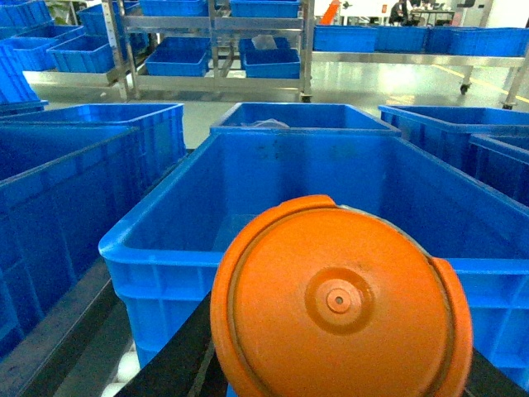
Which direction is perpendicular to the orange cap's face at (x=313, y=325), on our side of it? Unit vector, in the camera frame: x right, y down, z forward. (-0.05, -0.24, -0.97)
